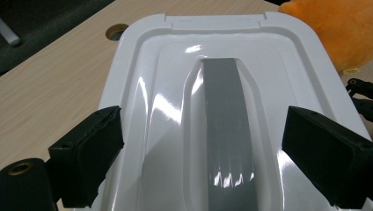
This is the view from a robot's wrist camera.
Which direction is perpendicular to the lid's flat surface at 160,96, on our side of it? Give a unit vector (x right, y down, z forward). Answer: (-0.02, -0.48, -0.88)
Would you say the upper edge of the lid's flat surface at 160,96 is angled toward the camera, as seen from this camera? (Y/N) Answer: N
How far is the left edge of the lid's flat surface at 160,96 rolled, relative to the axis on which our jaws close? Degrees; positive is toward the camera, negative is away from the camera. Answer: -1
